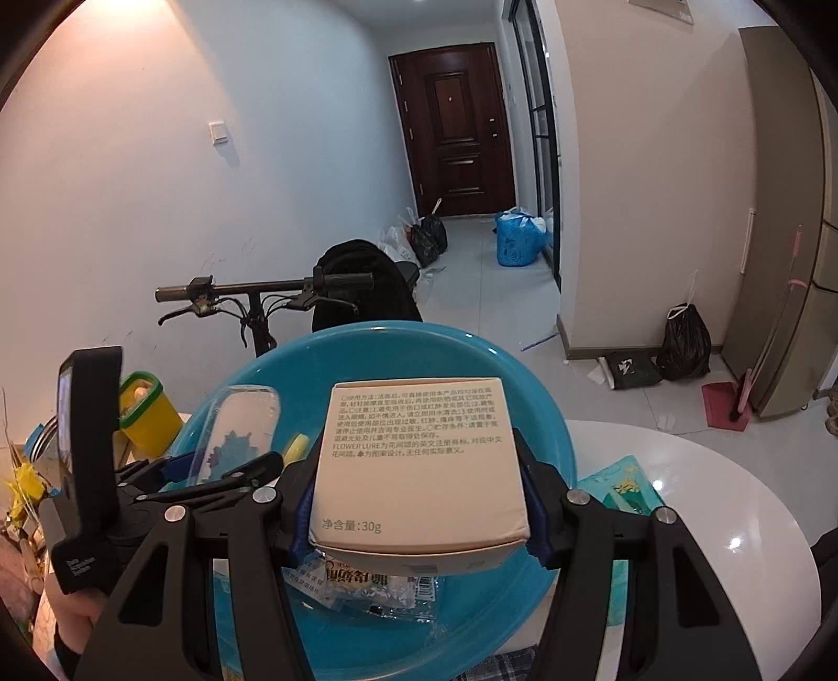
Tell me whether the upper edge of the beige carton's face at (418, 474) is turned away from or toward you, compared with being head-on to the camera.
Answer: Away from me.
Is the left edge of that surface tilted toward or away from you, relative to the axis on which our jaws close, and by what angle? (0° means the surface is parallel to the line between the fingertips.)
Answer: Away from me by 4 degrees.
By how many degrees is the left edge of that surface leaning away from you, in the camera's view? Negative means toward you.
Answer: 4
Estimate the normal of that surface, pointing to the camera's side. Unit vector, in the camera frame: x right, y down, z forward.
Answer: x=-0.07, y=-0.74, z=-0.67
